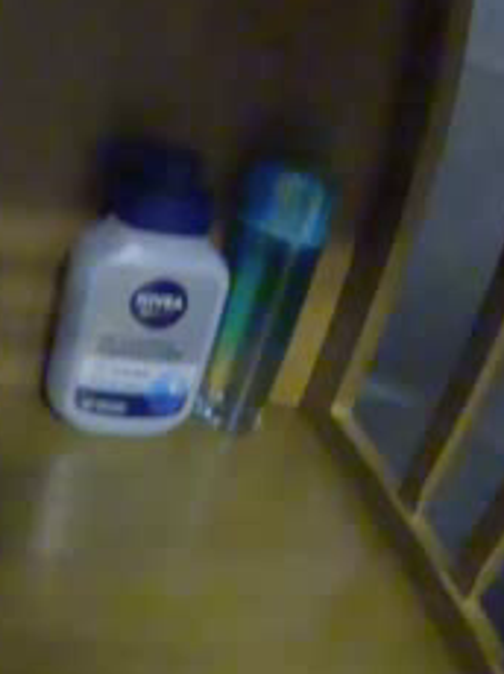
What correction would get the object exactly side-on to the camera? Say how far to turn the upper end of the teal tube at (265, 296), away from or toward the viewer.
turn it 26 deg away from the viewer
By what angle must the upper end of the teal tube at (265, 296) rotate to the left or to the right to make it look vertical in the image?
turn it 15 deg left
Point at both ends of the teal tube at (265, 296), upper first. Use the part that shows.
(296, 162) and (224, 431)
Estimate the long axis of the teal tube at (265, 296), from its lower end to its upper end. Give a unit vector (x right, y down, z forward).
[0.25, -0.84, -0.47]
